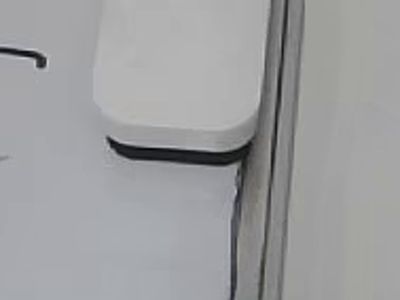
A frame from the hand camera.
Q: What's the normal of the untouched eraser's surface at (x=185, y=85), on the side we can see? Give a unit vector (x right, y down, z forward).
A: x=-0.03, y=-0.65, z=-0.76
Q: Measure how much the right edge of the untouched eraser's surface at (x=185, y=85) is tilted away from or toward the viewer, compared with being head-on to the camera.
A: Toward the viewer by 3 degrees.
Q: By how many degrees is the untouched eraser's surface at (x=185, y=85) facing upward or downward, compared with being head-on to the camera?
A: Upward by 44 degrees.
